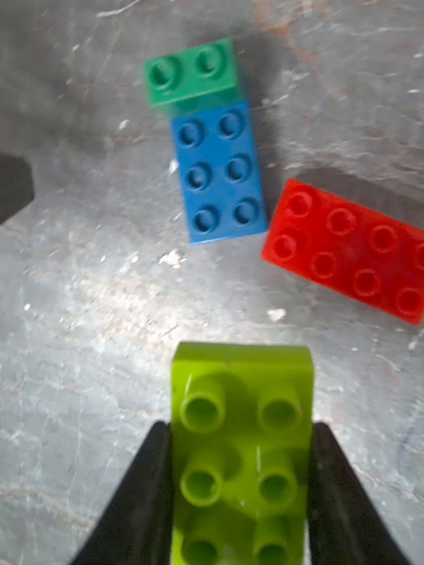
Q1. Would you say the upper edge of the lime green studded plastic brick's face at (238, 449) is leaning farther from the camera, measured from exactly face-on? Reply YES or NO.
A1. NO

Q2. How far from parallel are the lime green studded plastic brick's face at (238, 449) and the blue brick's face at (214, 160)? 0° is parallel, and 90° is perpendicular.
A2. 10°

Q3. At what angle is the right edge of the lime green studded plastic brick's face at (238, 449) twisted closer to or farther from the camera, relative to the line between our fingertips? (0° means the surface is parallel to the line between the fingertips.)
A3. farther by 2°

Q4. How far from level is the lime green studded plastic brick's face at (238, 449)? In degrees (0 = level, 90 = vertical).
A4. 11°

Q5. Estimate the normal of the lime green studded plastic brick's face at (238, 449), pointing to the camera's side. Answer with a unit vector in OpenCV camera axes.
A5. [-0.06, 0.17, -0.98]

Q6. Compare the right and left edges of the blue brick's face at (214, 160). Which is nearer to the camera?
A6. right

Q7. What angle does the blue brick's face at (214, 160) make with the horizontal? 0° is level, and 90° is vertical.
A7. 2°

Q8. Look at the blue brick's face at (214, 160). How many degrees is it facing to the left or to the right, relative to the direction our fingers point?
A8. left by 8°

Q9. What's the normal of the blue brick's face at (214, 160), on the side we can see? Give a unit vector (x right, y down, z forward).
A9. [-0.23, 0.18, -0.96]

